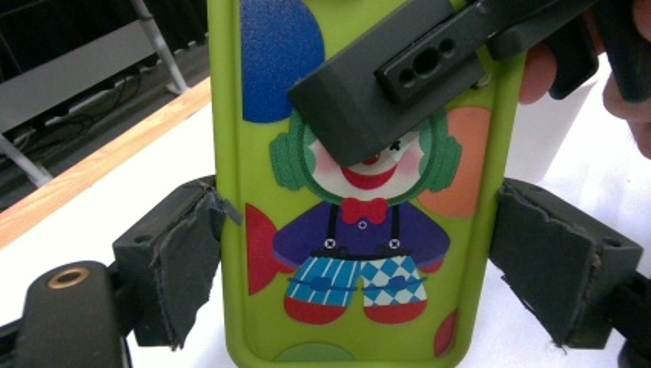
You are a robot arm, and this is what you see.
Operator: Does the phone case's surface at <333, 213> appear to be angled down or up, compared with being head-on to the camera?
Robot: down
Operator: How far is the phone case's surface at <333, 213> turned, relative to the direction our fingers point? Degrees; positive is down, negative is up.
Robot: 0
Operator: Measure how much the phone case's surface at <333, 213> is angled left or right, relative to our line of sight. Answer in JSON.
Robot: {"direction": "right", "degrees": 2}
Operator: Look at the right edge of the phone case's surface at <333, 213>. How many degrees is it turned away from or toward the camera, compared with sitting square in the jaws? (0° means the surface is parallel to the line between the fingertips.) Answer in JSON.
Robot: {"direction": "none", "degrees": 0}
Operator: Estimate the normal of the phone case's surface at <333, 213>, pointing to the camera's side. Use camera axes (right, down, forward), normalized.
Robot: x=0.00, y=0.31, z=-0.95
